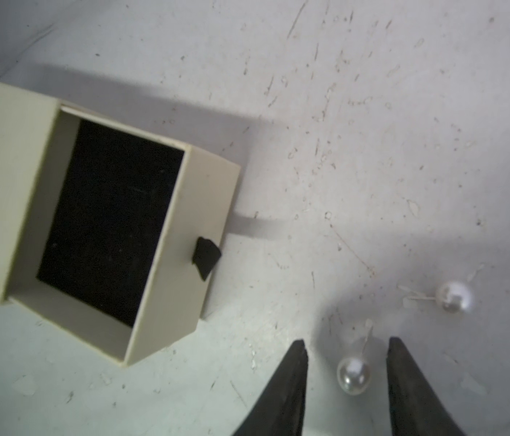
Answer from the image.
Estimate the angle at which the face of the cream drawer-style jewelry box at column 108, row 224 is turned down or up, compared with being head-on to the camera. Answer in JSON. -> {"direction": "up", "degrees": 2}
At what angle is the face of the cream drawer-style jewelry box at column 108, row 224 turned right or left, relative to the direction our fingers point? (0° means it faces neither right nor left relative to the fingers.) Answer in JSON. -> {"direction": "left", "degrees": 11}
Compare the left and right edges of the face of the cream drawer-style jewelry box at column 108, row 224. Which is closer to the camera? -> Right
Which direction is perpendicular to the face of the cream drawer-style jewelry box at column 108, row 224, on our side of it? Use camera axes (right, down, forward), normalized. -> x=-0.50, y=-0.03, z=-0.87
